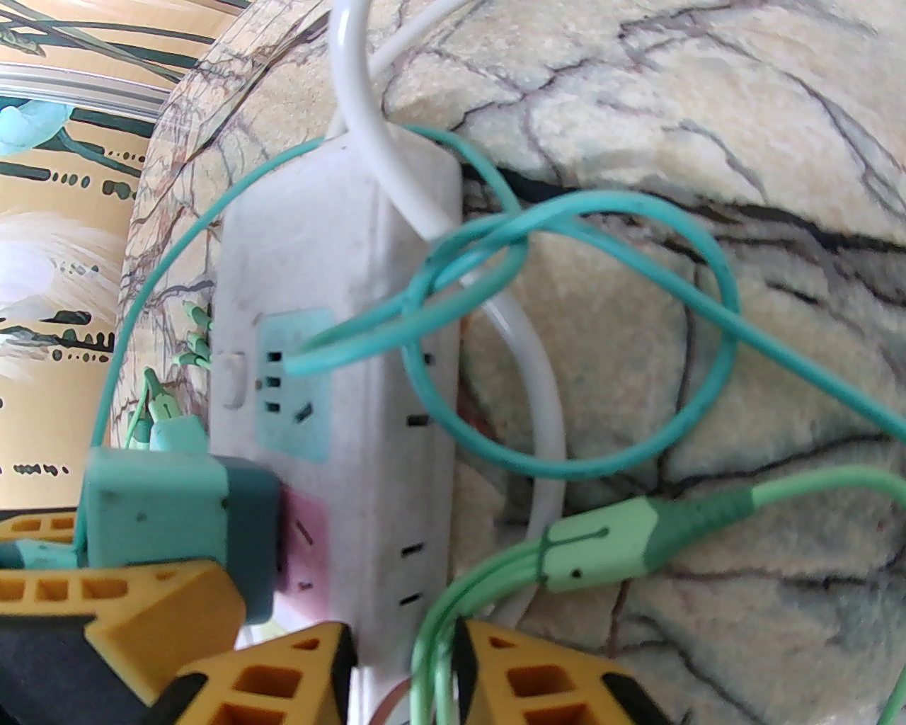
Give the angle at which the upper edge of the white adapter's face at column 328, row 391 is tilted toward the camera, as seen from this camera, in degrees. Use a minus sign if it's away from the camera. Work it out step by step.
Normal (right, down, forward): x=-0.59, y=-0.05, z=-0.81
Result: -1
